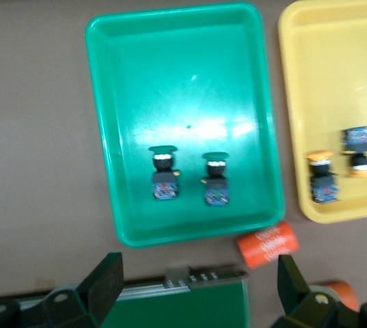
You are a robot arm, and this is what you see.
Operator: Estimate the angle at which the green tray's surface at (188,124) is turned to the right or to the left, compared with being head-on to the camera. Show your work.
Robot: Normal (right, down, forward): [-0.06, 0.06, -1.00]
Result: left by 2°
